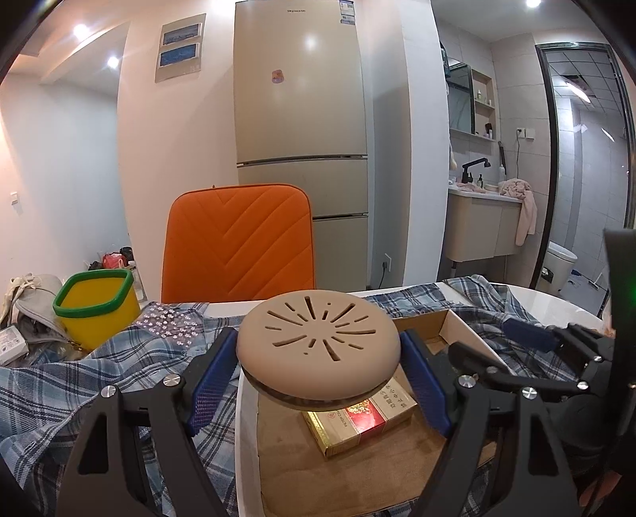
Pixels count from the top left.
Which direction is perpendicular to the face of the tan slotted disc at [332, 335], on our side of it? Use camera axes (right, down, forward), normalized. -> [0.04, -0.93, -0.37]
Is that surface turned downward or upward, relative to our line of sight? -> up
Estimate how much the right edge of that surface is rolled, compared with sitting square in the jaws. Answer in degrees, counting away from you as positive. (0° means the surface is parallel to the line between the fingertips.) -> 2
